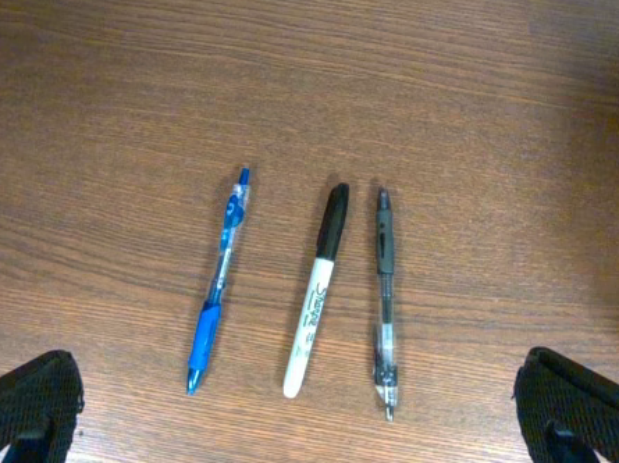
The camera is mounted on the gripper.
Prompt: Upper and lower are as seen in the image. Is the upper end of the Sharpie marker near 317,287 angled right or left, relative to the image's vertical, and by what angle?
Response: 14 deg right.

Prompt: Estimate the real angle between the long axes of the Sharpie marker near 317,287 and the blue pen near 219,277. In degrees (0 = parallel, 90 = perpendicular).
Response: 2 deg.

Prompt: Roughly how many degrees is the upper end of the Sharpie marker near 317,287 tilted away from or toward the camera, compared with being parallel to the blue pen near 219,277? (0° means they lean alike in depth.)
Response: 0 deg.

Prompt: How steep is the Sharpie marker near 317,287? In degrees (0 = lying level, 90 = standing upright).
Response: 1 deg.

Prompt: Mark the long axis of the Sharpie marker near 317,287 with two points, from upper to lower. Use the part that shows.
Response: 343,183 and 289,397

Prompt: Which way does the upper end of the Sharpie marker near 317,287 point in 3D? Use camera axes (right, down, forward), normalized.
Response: (0.25, -0.96, 0.10)

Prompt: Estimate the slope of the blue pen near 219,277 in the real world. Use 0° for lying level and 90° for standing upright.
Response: 0 deg.

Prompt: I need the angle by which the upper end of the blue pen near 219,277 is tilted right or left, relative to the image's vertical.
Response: 14 deg right.

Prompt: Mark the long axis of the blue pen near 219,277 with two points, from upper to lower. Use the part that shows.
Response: 246,168 and 190,394

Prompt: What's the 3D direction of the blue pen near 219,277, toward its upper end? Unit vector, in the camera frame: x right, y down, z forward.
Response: (0.22, -0.97, 0.11)

